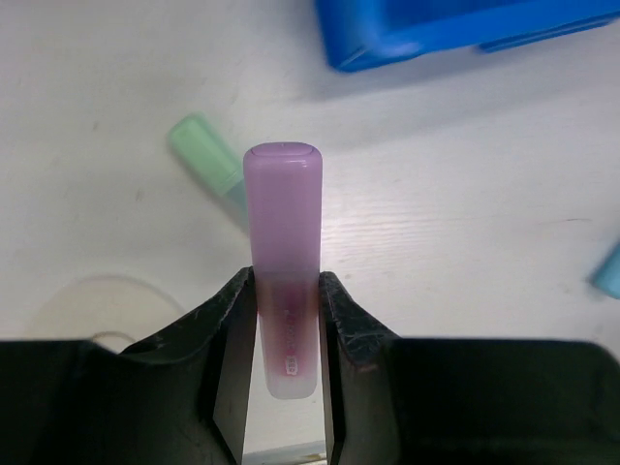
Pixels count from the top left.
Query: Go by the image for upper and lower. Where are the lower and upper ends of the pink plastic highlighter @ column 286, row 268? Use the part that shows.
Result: column 295, row 398 and column 276, row 143
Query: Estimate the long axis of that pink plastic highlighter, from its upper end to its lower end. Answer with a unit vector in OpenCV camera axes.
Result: x=0.03, y=0.85, z=0.53
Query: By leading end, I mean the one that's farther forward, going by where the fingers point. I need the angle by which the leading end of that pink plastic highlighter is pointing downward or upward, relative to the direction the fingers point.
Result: 72 deg up
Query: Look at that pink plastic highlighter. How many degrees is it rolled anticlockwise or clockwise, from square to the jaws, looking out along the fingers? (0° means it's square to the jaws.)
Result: 2 deg anticlockwise
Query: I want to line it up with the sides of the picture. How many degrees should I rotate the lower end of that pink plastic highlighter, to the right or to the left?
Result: Turn it 4 deg left
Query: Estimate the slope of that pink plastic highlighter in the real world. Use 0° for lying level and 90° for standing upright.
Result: 18 deg
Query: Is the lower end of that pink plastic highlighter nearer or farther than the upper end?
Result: Farther
